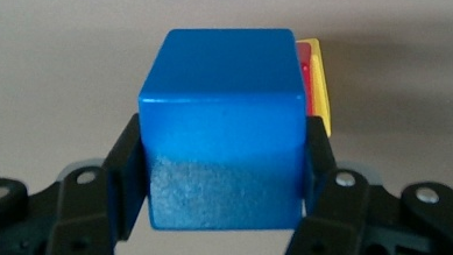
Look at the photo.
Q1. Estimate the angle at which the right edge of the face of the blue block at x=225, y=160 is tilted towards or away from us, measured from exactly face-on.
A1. Towards by 4°

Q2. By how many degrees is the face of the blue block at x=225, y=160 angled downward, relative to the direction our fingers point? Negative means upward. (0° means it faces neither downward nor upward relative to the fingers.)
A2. 5

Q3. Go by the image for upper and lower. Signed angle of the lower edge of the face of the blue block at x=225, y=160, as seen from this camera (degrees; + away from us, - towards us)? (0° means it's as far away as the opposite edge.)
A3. 34

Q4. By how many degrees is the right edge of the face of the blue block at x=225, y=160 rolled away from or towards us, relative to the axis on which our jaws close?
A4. 0°

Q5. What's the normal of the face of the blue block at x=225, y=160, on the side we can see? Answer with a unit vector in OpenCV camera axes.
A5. [-0.06, 0.51, -0.86]

